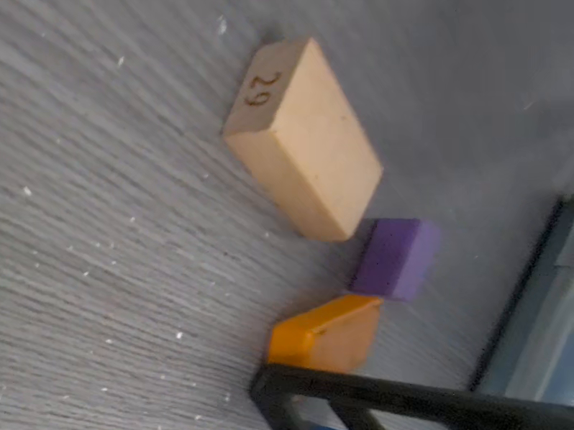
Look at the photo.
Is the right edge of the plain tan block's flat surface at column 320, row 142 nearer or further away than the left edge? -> further away
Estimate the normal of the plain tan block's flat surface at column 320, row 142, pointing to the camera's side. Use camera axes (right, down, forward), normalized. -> (0.89, 0.13, -0.44)
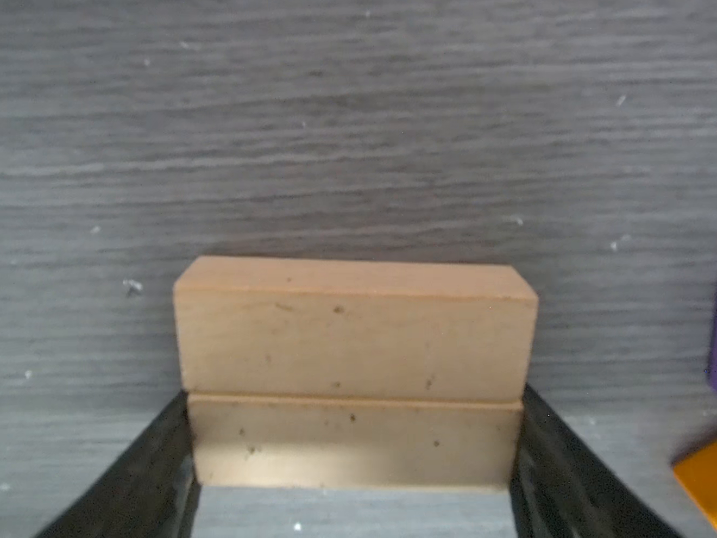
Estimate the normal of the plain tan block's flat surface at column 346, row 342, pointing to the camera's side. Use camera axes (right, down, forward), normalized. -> (0.02, 0.42, -0.91)
